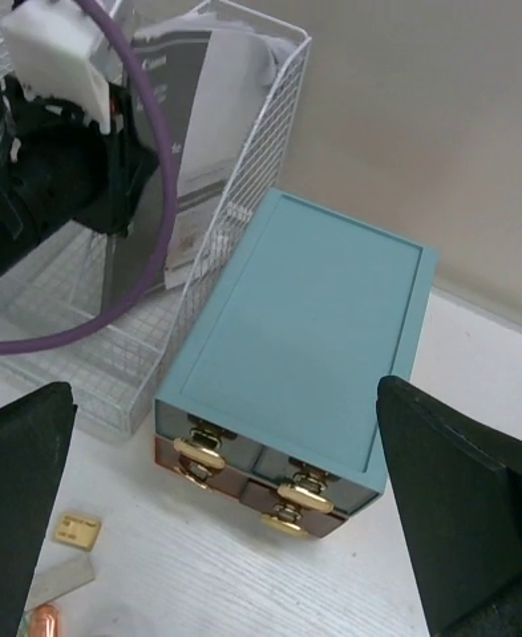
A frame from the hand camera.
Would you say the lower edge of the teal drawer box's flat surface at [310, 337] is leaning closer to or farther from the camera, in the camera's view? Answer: Closer.
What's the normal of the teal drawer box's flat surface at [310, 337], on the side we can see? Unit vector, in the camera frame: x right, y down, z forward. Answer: (0.16, -0.55, -0.82)
